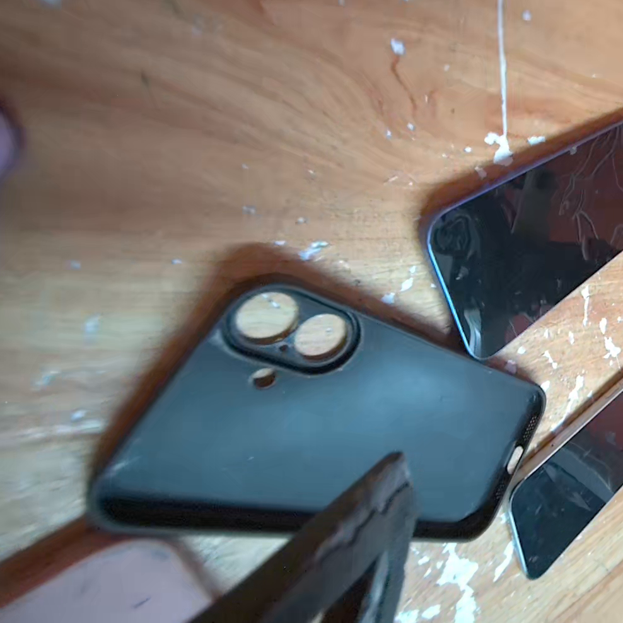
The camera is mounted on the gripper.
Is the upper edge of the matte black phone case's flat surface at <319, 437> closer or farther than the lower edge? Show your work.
Normal (right, down, forward): x=0.23, y=0.31, z=-0.92
Result: Closer.
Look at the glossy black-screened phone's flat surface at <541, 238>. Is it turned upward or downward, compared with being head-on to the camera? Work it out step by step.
Normal (right, down, forward): x=0.27, y=0.28, z=-0.92
Result: Down.
